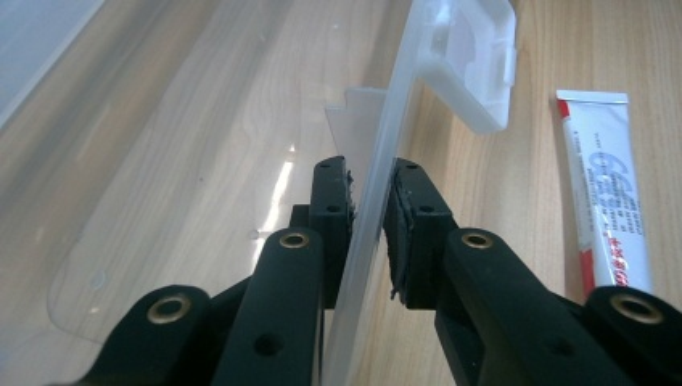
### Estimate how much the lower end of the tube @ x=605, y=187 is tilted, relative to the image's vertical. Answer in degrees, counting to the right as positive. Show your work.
Ends: lower x=616, y=296; upper x=593, y=81
Result: 6

